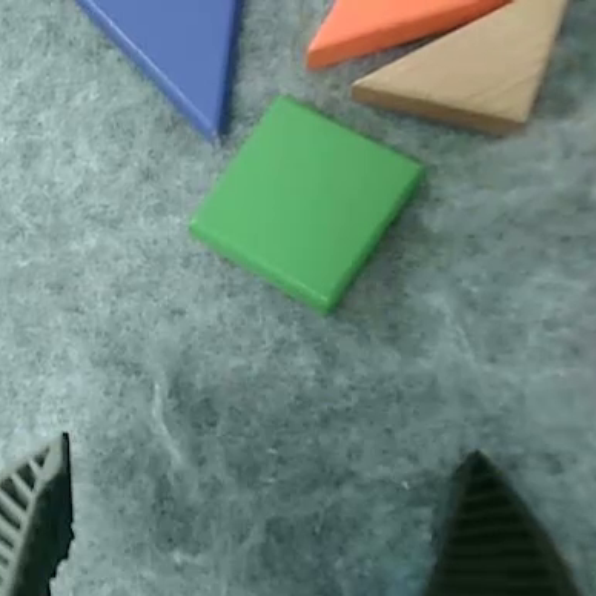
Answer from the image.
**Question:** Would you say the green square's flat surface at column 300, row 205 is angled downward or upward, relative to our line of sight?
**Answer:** upward

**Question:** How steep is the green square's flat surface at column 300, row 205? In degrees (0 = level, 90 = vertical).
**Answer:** 1 deg

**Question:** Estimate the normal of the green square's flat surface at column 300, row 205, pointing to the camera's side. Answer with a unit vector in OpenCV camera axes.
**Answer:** x=-0.01, y=-0.27, z=-0.96

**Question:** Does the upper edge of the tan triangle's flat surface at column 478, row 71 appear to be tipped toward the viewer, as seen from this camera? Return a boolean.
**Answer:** false

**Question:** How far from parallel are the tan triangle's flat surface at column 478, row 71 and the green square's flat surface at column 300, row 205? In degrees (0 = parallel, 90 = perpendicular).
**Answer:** 2 deg

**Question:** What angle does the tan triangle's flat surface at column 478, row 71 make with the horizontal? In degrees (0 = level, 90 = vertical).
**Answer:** 2 deg

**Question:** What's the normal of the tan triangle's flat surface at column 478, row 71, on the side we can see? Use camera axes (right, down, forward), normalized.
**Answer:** x=-0.02, y=-0.25, z=-0.97

